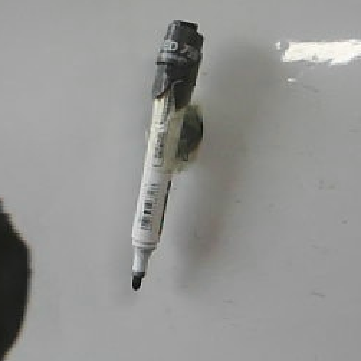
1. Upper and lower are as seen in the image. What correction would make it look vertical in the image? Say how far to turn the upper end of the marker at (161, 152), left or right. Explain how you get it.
Ends: upper (185, 21); lower (137, 290)
Result: Turn it left by 10 deg
